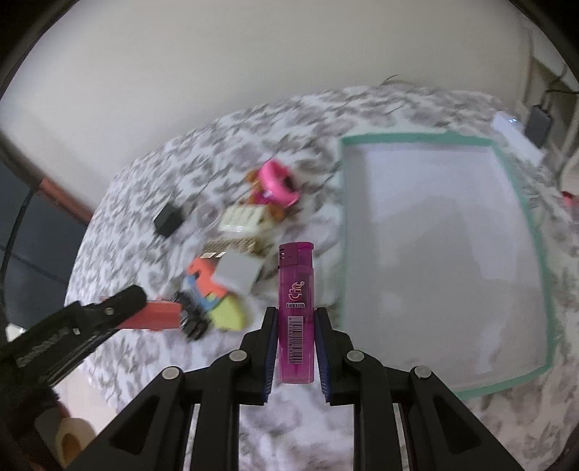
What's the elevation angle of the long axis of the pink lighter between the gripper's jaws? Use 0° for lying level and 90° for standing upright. 4 deg
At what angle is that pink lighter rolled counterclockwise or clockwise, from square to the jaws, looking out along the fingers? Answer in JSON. {"direction": "counterclockwise", "degrees": 1}
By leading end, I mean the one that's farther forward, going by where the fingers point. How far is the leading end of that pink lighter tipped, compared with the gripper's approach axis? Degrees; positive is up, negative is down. 55
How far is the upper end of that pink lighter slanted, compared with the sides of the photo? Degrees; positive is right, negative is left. -1
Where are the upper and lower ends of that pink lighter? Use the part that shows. [295, 241] and [297, 383]
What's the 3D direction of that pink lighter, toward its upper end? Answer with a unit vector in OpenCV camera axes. (-0.01, -0.90, 0.43)
